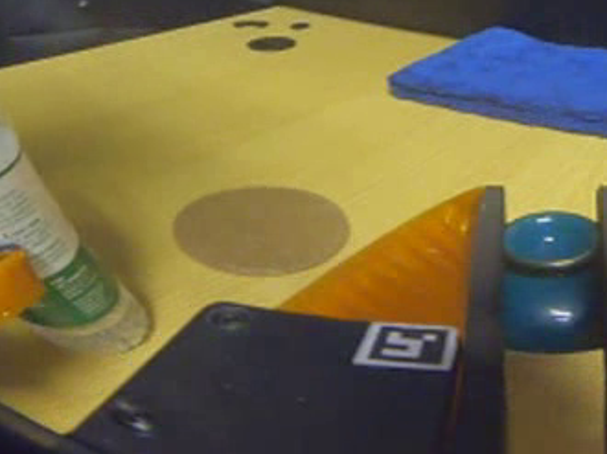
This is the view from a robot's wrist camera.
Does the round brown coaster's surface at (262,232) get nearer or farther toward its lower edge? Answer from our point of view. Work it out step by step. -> Normal (right, down, forward): x=-0.14, y=-0.80, z=-0.58
Result: Nearer
